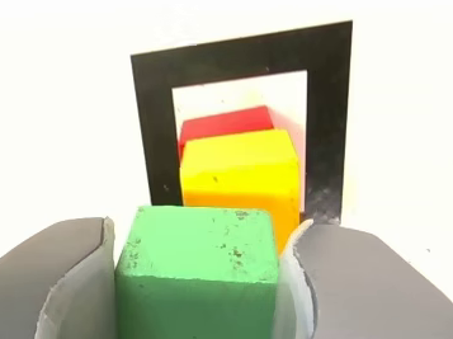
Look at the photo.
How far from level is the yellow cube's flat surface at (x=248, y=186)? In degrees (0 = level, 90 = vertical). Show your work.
Normal (right, down, forward): x=0.01, y=0.26, z=-0.97
Up: x=0.02, y=0.34, z=-0.94
Result: 5 degrees
